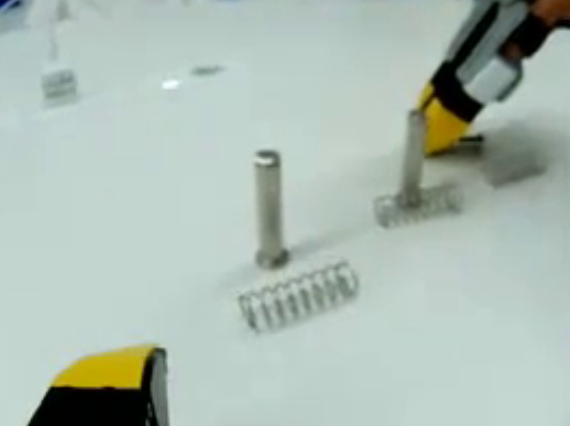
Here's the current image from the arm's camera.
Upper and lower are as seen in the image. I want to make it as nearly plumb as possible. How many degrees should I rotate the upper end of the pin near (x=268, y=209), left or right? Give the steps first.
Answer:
Ends: upper (x=266, y=150); lower (x=271, y=268)
Axis, lower to upper (right, down, forward): (-0.01, -0.83, -0.56)
Up: (-0.02, -0.83, -0.56)
Result: Turn it 1 degree left
